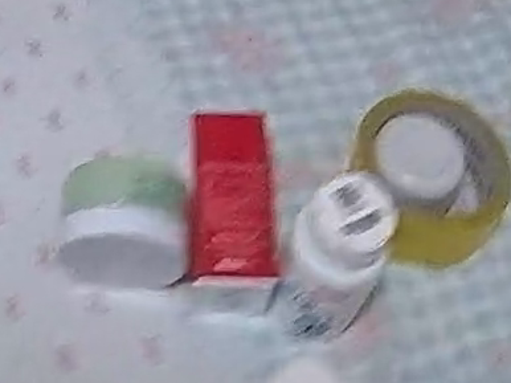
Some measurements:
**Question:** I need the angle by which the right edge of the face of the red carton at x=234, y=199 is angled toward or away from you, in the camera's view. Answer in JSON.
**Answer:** {"direction": "away", "degrees": 4}

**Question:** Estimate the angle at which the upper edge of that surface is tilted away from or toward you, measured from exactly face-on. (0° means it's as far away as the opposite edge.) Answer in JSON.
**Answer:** {"direction": "away", "degrees": 29}

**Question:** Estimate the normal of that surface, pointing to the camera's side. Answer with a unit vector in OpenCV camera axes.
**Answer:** [0.08, -0.49, -0.87]

